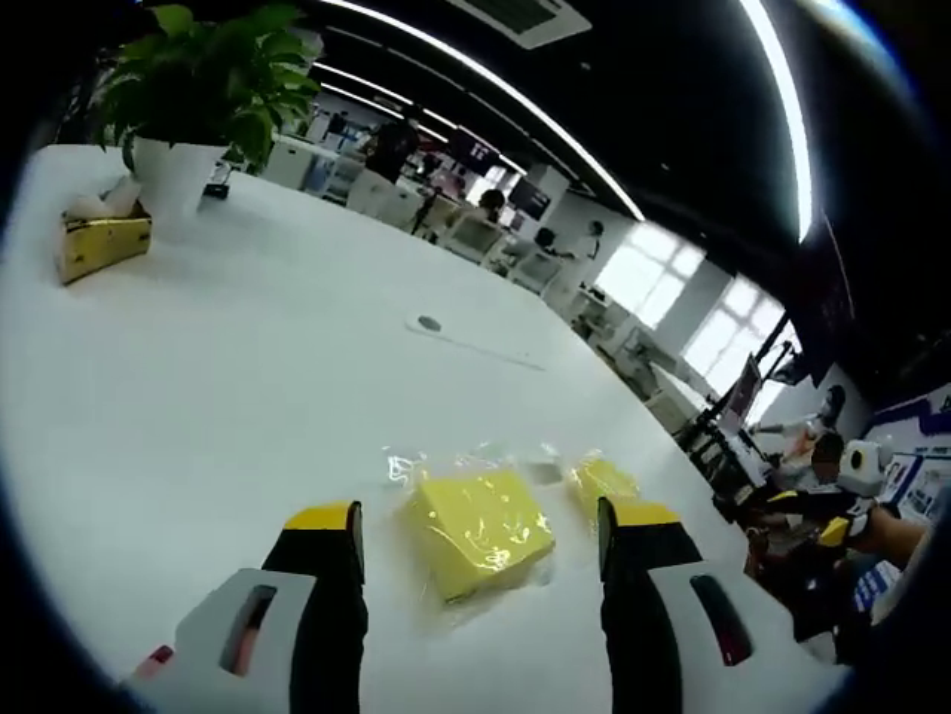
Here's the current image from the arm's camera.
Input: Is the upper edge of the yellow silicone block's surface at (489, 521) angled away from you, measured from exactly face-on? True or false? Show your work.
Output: Normal (right, down, forward): (0.51, -0.76, -0.40)
Result: True
